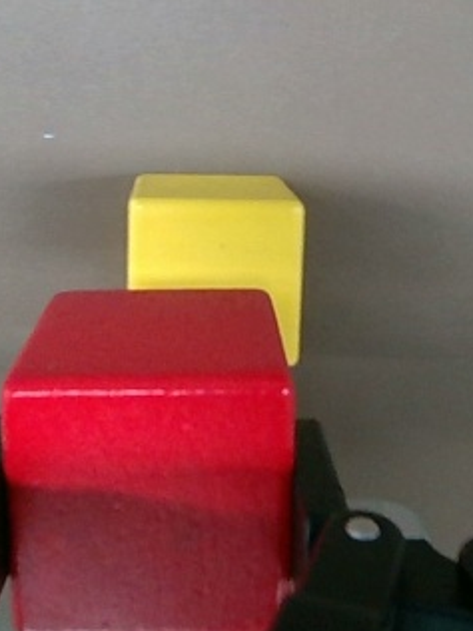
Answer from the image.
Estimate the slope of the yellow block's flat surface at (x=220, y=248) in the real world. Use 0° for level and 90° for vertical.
5 degrees
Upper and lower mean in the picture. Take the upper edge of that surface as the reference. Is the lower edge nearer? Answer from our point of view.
no
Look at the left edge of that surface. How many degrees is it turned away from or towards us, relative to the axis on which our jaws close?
towards by 2 degrees
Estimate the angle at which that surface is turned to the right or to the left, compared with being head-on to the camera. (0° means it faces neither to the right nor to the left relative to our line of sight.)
right by 3 degrees
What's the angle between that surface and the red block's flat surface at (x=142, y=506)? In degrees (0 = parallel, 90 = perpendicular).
4 degrees
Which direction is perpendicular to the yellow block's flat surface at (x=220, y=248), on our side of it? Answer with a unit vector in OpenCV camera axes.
[0.07, 0.24, -0.97]
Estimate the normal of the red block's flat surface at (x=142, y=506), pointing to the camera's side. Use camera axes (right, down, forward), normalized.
[0.07, 0.30, -0.95]
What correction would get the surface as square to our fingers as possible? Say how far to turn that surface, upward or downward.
turn it up by 2 degrees
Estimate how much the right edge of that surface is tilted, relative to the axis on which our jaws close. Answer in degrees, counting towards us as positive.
-2
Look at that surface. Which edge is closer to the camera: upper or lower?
upper
